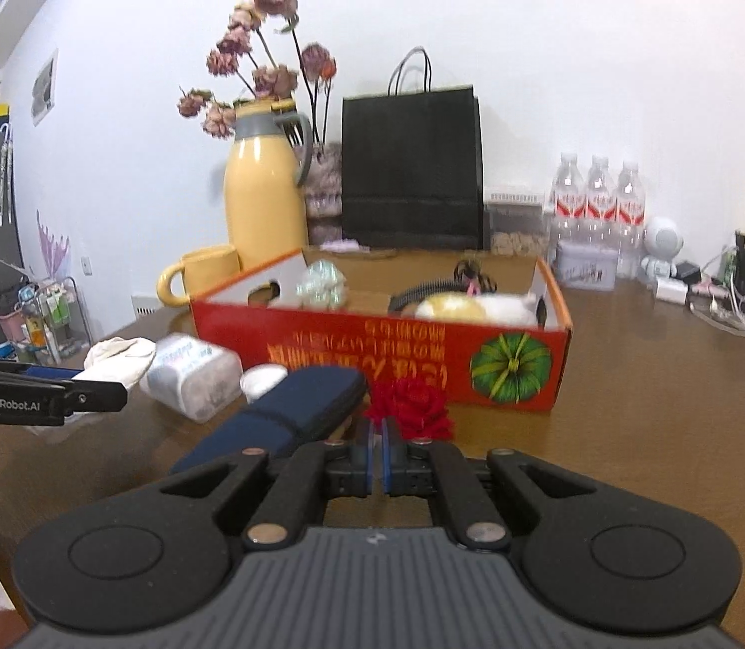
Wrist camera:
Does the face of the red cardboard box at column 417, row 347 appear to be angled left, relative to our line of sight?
yes

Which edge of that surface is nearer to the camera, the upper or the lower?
upper

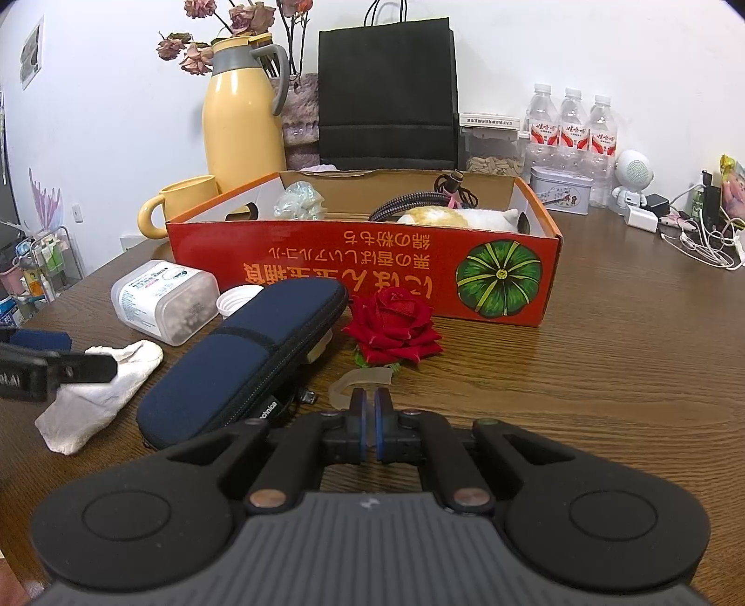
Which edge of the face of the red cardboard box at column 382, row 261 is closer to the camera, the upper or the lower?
upper

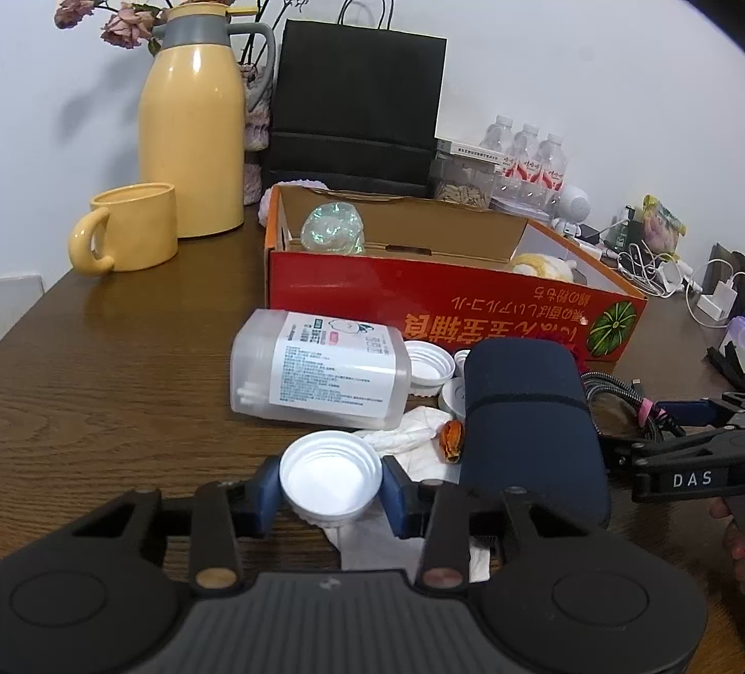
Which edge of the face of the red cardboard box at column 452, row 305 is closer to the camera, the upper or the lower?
upper

